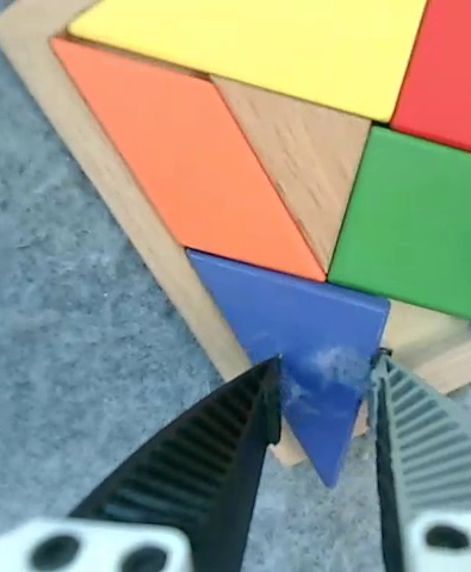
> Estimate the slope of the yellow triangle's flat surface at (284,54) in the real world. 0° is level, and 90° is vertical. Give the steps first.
Normal (right, down, forward): (-0.20, 0.30, -0.93)
Up: (-0.18, 0.29, -0.94)
Result: 1°
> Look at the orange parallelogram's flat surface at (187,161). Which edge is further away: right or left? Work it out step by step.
Normal (right, down, forward): (-0.19, 0.30, -0.94)
Result: Left
